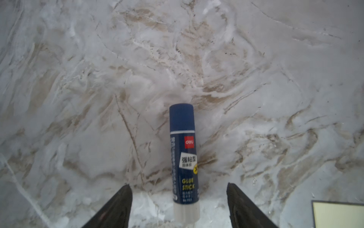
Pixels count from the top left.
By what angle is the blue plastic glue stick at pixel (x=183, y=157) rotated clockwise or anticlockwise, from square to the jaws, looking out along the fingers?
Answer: Anticlockwise by 3°
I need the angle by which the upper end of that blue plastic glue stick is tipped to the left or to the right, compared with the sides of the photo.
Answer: Left by 3°
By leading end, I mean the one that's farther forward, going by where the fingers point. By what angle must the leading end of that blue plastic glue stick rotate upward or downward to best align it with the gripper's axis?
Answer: Turn it down by 54°
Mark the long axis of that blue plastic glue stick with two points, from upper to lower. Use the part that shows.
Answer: (x=180, y=103) and (x=187, y=223)
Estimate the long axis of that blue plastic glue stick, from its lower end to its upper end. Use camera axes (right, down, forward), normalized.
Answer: [-0.06, -0.98, 0.20]
